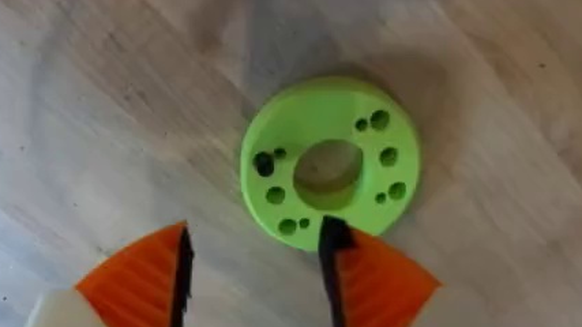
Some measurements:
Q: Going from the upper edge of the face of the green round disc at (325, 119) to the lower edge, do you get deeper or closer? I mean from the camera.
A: Deeper.
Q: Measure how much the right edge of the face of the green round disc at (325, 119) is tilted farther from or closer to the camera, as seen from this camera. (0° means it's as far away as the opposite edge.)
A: 10 degrees farther.
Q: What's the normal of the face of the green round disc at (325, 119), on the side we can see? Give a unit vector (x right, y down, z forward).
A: (0.10, 0.34, -0.94)
